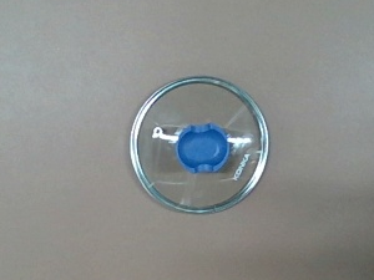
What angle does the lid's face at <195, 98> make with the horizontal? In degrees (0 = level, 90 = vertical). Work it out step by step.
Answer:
Normal (right, down, forward): [0.04, 0.04, -1.00]
Up: [0.04, 0.03, -1.00]
Result: 0 deg
